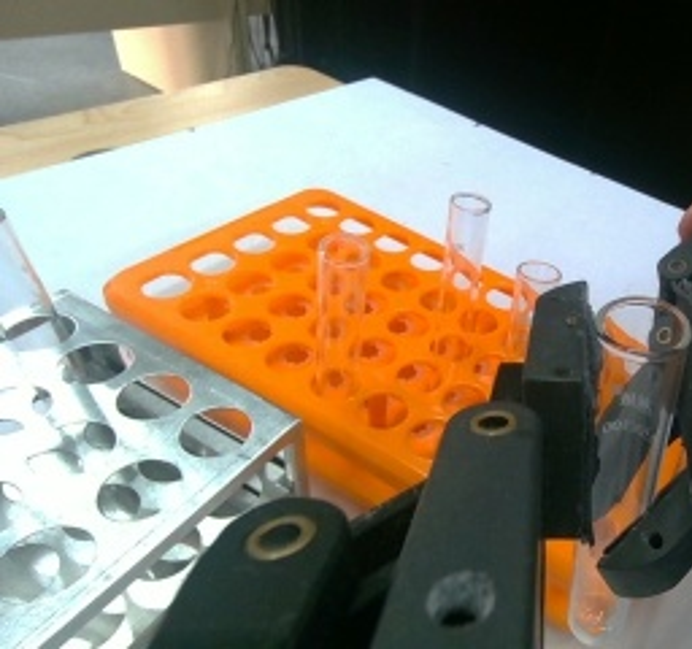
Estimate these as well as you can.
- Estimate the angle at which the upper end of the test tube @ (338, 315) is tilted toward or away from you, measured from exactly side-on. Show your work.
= Ends: upper (345, 235); lower (332, 396)
Axis, lower to upper (right, down, forward): [0.06, -0.68, -0.73]
Result: Toward by 47 degrees
